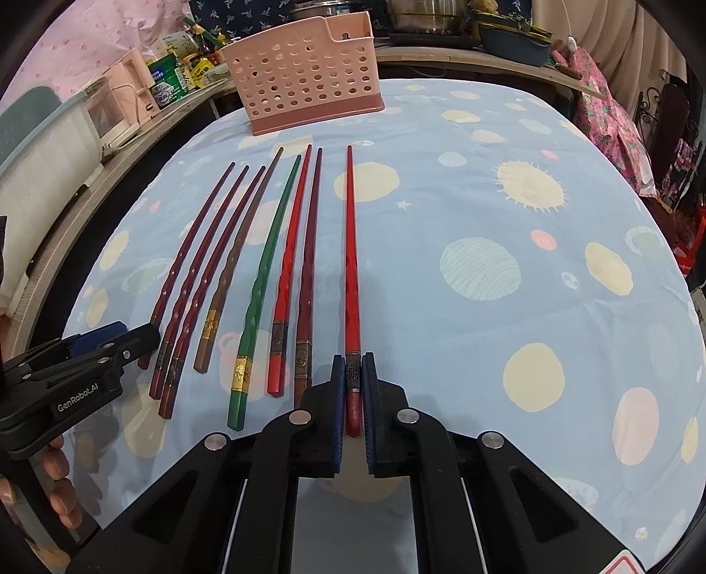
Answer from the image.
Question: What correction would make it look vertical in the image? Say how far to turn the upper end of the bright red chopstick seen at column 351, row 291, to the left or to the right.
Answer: Turn it right by 1°.

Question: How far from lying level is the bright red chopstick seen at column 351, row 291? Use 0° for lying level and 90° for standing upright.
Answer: 1°.

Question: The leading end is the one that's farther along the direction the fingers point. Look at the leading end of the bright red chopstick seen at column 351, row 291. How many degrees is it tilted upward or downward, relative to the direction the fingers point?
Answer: Up by 43°.

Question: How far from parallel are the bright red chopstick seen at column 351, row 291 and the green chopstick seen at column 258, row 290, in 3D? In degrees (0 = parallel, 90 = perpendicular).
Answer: 2°.

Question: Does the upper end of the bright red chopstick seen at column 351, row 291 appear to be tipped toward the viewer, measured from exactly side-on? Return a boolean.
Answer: False

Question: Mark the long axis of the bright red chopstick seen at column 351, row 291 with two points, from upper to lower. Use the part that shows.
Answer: column 349, row 145 and column 354, row 436

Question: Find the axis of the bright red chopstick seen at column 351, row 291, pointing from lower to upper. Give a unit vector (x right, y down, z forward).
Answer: x=-0.02, y=-0.82, z=0.57

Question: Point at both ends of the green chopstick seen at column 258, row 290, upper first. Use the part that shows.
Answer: column 300, row 155 and column 234, row 430

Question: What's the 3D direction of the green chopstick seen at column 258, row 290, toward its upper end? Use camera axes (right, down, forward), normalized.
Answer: x=0.02, y=-0.83, z=0.56

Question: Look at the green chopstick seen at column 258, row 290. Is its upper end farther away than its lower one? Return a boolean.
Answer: True

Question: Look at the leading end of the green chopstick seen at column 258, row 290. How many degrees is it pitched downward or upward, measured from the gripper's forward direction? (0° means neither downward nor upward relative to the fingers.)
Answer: Up by 43°.

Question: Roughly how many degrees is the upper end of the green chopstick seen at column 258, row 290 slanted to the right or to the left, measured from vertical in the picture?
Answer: Right by 13°.

